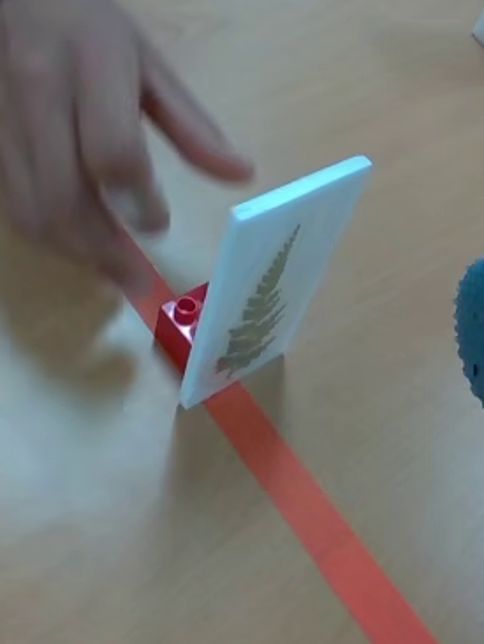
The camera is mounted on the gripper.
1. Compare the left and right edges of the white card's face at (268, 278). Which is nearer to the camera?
The left edge
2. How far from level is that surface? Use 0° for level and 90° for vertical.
84 degrees
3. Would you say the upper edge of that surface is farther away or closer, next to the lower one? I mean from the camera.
Closer
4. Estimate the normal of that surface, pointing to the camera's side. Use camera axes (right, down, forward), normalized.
(0.61, 0.71, -0.35)
